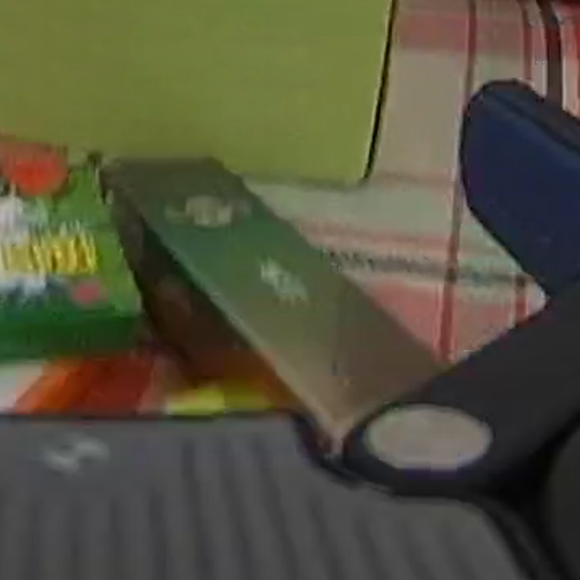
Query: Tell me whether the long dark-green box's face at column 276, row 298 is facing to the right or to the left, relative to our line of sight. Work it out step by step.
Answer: Normal (right, down, forward): x=0.11, y=-0.86, z=-0.50
Result: To the right
